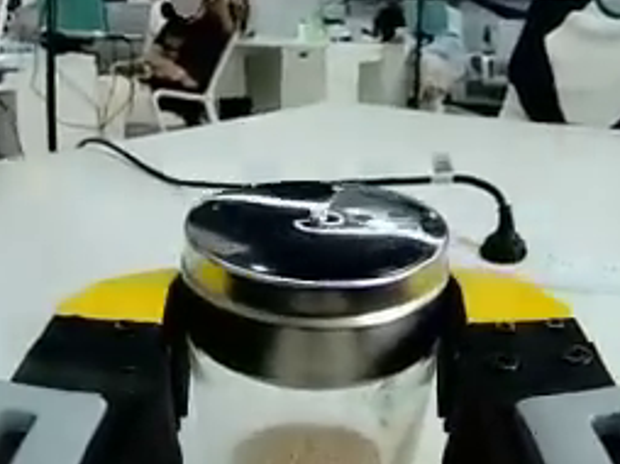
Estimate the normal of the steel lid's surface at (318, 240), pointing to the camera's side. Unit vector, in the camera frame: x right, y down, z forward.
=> [0.04, -0.87, -0.49]
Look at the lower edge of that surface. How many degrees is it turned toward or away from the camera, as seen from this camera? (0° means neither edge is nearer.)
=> 60° toward.
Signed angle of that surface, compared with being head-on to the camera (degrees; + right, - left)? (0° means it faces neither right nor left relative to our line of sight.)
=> 5
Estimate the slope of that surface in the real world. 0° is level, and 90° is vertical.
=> 6°.
